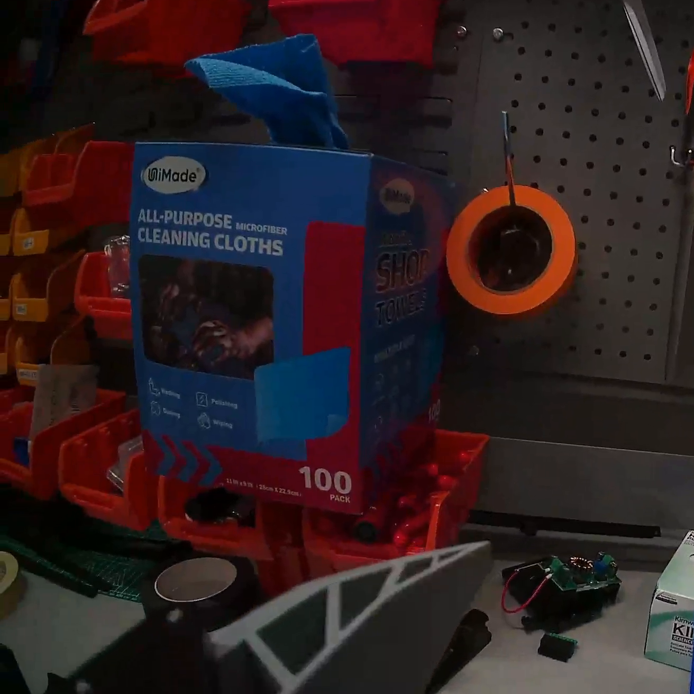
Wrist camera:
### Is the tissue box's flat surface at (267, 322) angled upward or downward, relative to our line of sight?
down

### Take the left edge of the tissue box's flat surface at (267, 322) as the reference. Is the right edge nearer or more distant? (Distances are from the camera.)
nearer

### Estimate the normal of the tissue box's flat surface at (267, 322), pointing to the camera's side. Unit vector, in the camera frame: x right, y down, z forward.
(-0.43, 0.22, -0.88)

